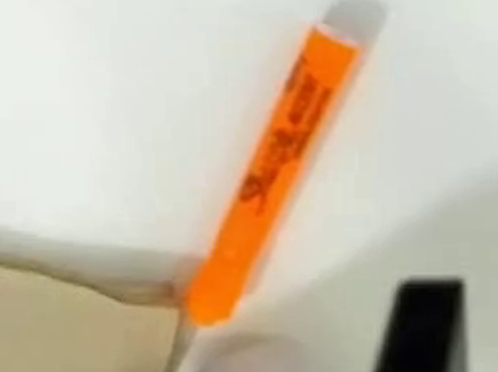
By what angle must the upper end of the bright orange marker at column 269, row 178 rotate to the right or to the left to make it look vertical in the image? turn it 25° left
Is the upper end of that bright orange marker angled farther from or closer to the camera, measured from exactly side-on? closer
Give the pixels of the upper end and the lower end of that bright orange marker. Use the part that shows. column 336, row 33 and column 201, row 326
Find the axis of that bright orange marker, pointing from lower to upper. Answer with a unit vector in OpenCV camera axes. [0.39, -0.87, -0.32]
